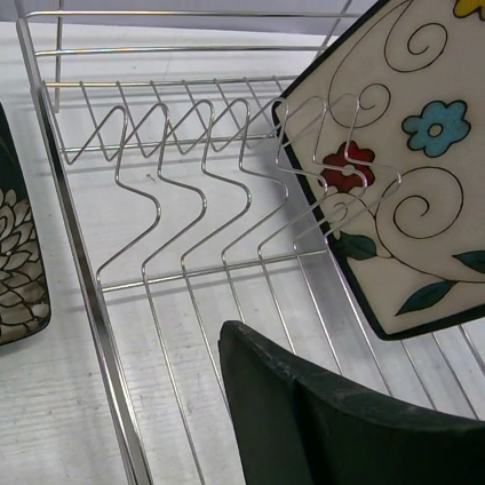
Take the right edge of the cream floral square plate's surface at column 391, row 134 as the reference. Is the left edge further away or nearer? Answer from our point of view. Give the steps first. Normal (right, down, forward): x=-0.62, y=-0.04, z=-0.78
Result: further away
